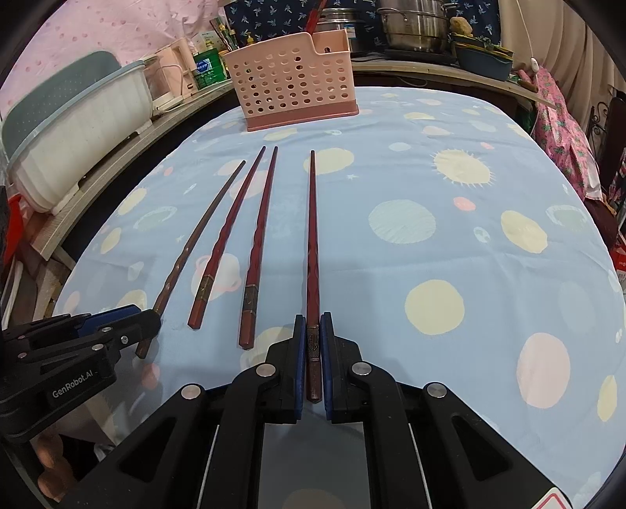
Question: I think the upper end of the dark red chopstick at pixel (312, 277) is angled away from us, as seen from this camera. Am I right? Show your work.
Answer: Ends: upper (312, 150); lower (313, 402)
Axis, lower to upper (right, down, forward): [0.00, -0.76, 0.65]
Result: Yes.

